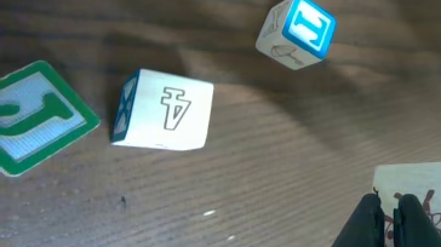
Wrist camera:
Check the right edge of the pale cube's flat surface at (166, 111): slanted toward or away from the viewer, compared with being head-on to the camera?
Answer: away
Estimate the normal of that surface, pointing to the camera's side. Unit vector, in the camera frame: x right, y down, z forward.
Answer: [0.38, -0.09, -0.92]
